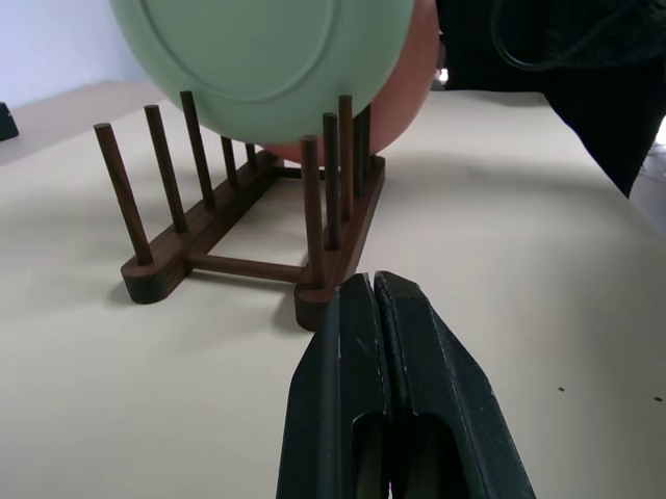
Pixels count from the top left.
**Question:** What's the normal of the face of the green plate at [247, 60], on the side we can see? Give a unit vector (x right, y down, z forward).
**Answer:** [-0.26, 0.53, -0.81]

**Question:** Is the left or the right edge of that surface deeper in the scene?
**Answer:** The left edge

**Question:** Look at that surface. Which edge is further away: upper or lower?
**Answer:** The lower edge

